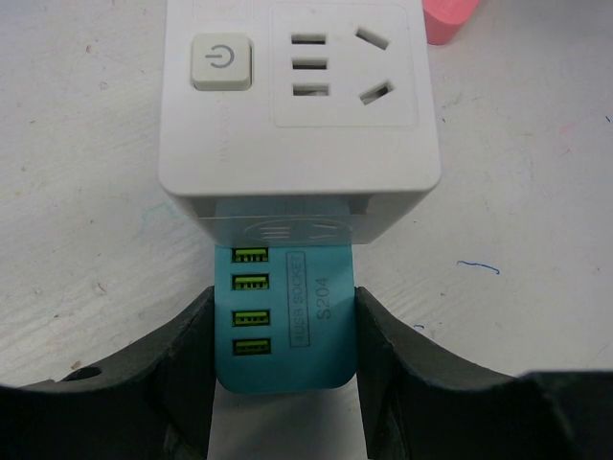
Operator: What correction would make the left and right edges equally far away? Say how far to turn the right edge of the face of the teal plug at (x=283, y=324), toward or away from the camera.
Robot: Turn it toward the camera by 1 degree
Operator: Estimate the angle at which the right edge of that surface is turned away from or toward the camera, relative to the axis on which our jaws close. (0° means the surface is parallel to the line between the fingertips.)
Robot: Away from the camera by 4 degrees
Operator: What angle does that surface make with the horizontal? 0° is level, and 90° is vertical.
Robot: 8 degrees
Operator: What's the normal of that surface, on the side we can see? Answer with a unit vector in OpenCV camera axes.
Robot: [0.07, -0.21, -0.97]
